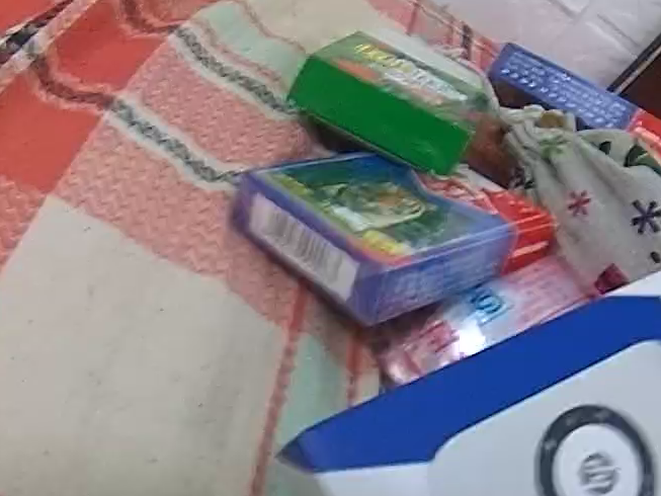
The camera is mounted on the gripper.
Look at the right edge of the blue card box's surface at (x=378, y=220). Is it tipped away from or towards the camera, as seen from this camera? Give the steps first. Normal (right, down, forward): x=0.23, y=-0.84, z=-0.50
Result: away from the camera
